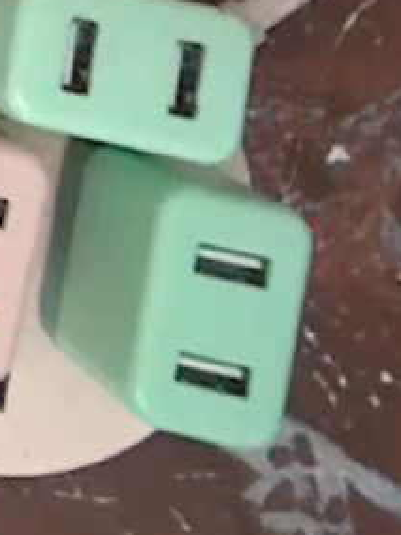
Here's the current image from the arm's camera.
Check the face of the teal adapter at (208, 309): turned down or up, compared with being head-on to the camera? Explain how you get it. Normal (right, down, forward): (0.40, 0.26, -0.88)
Result: Down.
